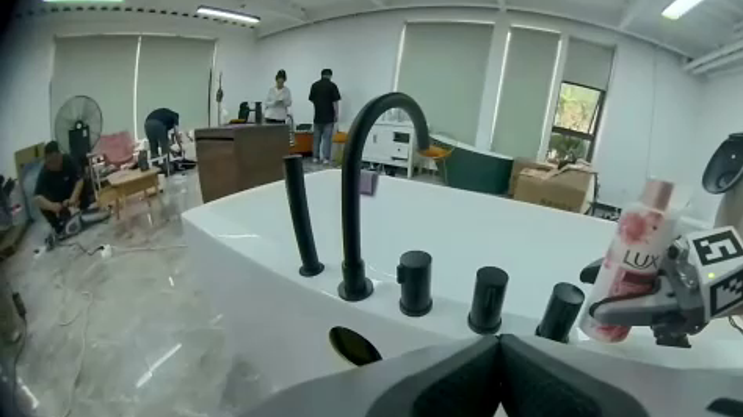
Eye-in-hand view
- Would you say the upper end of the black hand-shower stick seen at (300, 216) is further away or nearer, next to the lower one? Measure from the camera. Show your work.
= Ends: upper (292, 155); lower (313, 275)
Axis, lower to upper (right, down, forward): (-0.05, -0.93, -0.37)
Result: Nearer
